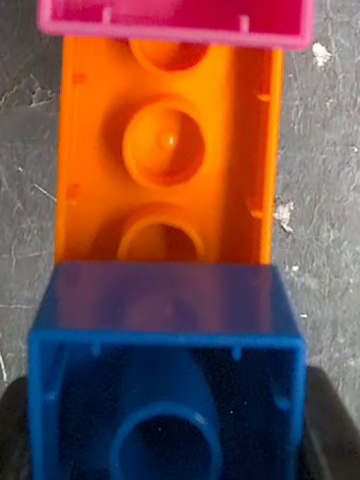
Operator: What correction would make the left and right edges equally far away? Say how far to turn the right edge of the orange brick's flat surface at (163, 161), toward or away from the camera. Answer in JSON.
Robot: {"turn": "away", "degrees": 3}
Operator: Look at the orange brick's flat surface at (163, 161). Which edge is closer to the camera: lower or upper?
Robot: upper
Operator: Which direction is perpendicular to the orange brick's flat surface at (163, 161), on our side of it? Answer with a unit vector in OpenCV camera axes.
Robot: x=-0.03, y=0.37, z=-0.93
